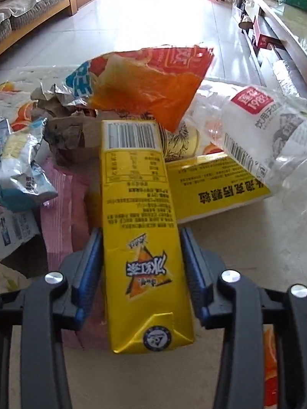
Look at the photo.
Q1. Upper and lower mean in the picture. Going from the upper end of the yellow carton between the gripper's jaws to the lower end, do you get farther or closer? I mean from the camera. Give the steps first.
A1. Ends: lower [151, 352]; upper [128, 118]
Axis, upper to lower (right, down, forward): x=0.12, y=0.91, z=-0.40
Result: closer

